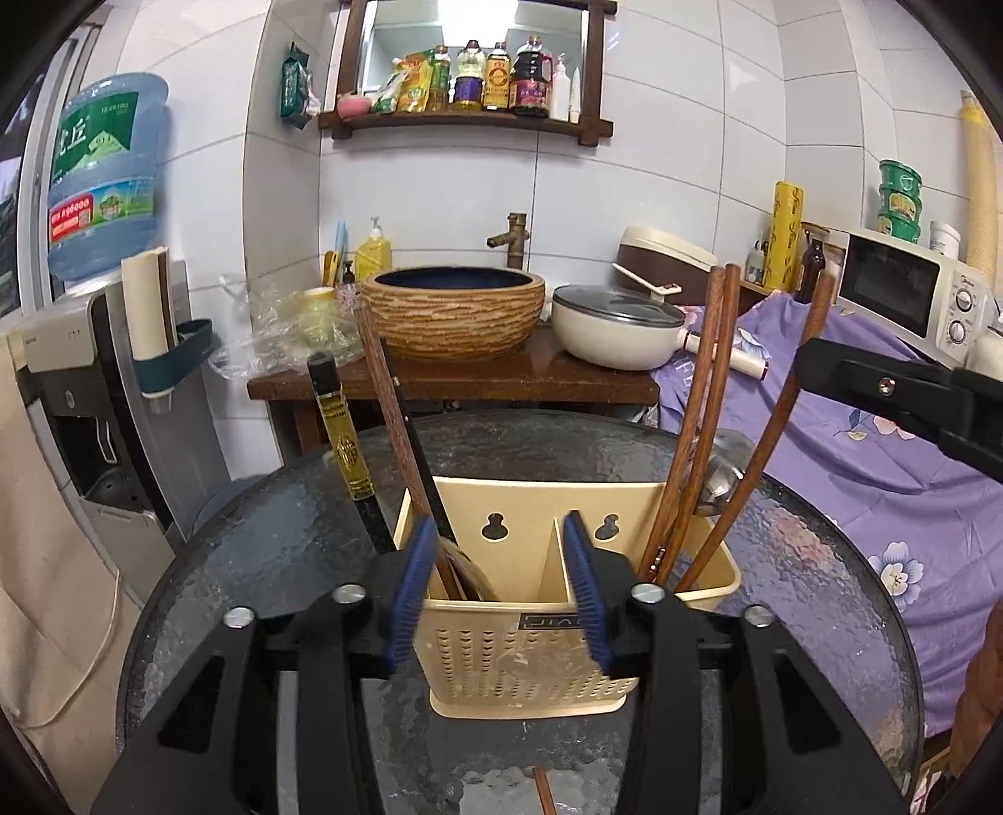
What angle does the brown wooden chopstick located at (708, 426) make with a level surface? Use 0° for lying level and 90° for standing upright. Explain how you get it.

Ends: upper (733, 264); lower (659, 584)
Axis, lower to upper (right, down, forward): x=0.18, y=-0.98, z=-0.11
Up: x=0.06, y=-0.88, z=-0.47
Result: 68°.

